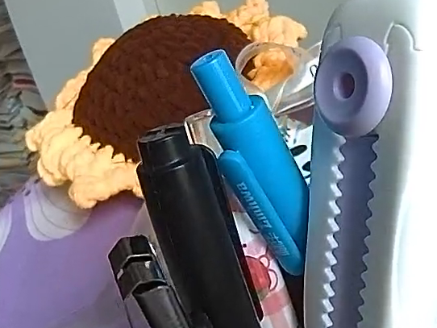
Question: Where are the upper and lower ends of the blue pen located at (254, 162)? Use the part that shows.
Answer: (208, 53) and (303, 271)

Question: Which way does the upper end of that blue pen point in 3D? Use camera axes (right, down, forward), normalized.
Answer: [-0.42, -0.90, -0.16]

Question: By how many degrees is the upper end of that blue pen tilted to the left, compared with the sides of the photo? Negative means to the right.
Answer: 24

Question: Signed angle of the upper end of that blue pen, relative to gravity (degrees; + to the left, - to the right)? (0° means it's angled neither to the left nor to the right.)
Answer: 8

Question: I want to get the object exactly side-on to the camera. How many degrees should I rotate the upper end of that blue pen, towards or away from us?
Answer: Turn it away from us by 11°

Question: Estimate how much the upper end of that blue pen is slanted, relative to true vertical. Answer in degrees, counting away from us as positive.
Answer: 22

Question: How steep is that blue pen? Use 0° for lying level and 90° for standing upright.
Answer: 67°

